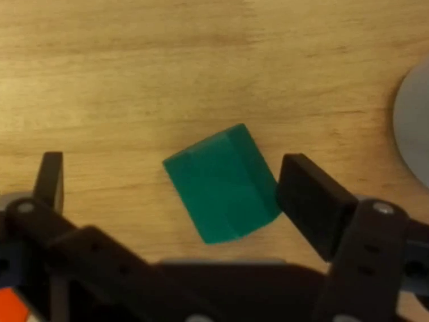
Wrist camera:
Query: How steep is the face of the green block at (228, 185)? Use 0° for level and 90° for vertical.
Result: 16 deg
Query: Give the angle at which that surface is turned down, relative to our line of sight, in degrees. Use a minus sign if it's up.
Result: 4
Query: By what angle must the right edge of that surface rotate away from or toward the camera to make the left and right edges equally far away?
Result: Turn it 3 deg away from the camera
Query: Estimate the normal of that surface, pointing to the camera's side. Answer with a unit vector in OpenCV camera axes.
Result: x=-0.08, y=0.02, z=-1.00
